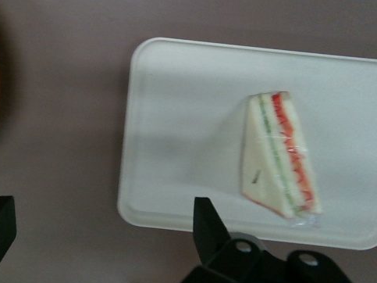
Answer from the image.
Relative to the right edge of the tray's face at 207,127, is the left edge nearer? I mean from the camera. yes
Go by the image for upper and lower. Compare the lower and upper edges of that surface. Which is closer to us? the upper edge
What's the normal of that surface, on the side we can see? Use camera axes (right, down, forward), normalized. (0.13, 0.39, -0.91)
